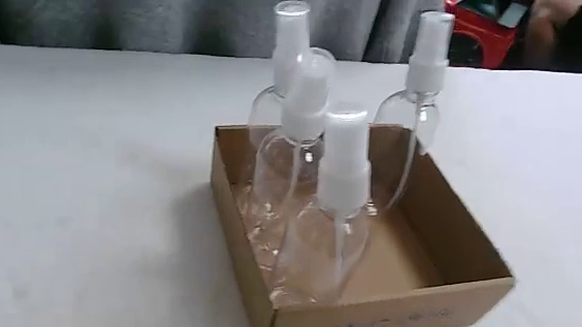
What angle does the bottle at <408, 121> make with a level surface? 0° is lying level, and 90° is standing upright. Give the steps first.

Ends: upper <443, 12>; lower <377, 216>
Axis, lower to upper (right, down, forward): [0.05, -0.71, -0.70]
Up: [0.20, -0.75, -0.63]
Result: 80°

